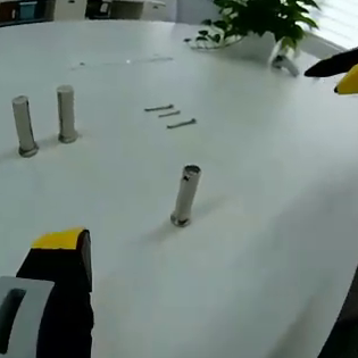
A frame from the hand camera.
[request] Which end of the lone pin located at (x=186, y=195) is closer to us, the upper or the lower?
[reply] upper
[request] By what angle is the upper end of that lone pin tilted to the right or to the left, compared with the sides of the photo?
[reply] 14 degrees right
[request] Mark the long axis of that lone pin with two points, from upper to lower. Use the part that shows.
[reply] (x=193, y=164) and (x=178, y=226)
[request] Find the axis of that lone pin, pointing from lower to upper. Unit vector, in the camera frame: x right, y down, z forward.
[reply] x=0.15, y=-0.70, z=-0.69
